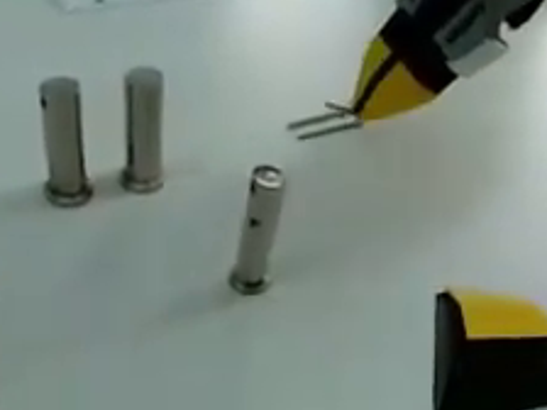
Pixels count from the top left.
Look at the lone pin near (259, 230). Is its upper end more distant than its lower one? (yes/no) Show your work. Ends: upper (272, 166); lower (245, 294)
Axis, lower to upper (right, down, forward): x=0.16, y=-0.75, z=-0.64
Result: No.
